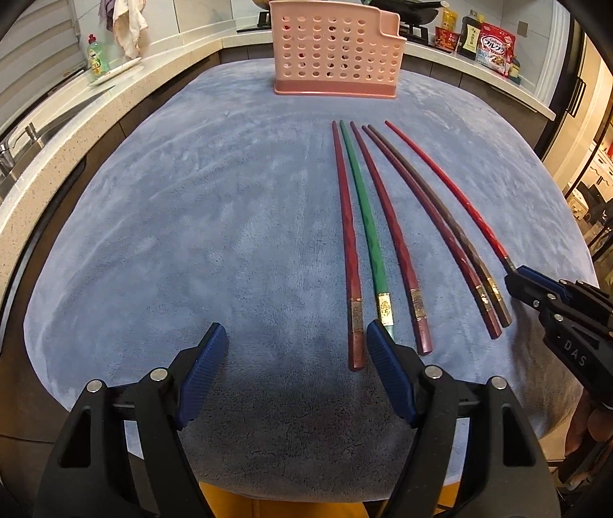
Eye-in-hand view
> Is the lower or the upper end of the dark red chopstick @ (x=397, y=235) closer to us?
Lower
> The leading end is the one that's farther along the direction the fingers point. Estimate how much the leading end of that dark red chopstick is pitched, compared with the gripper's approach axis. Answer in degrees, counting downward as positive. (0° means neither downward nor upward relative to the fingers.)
-44
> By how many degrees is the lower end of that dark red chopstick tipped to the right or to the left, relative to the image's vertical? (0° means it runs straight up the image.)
18° right
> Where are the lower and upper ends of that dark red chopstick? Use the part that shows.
(x=425, y=354) and (x=351, y=122)
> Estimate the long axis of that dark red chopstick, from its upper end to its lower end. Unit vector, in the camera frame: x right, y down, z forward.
x=0.06, y=0.86, z=-0.51
